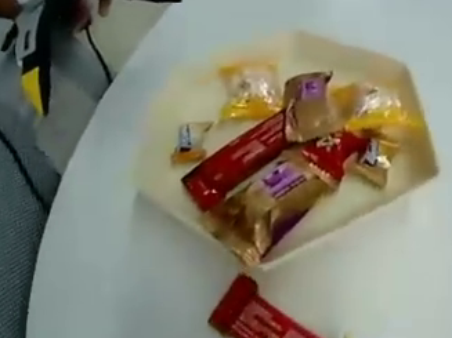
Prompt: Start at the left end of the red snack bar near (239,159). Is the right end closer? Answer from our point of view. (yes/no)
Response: no

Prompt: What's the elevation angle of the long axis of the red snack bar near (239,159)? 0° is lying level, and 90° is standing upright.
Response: 4 degrees

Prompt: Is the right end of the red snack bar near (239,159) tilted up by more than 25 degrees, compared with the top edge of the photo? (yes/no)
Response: yes

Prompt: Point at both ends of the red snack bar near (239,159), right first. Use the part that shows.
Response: (291,123) and (190,197)

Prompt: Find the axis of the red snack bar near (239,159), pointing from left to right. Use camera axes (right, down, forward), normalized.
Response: (0.80, -0.60, 0.08)

